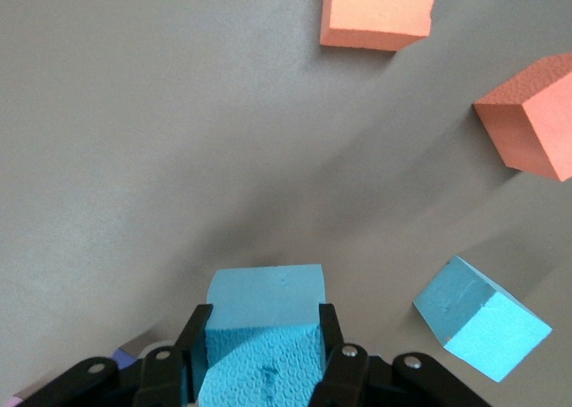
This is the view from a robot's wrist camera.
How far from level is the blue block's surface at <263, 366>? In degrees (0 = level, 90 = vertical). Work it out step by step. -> Normal (right, down, forward): x=-0.03, y=-0.08, z=-1.00
Up: x=0.01, y=0.29, z=-0.96
Result: 22 deg.
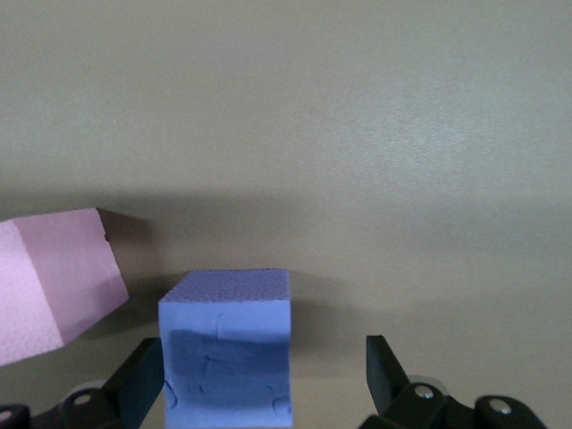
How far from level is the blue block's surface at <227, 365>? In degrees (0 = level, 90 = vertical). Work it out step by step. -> Normal (right, down, forward): x=0.04, y=0.02, z=-1.00
Up: x=0.00, y=0.10, z=-0.99
Result: 5 deg.
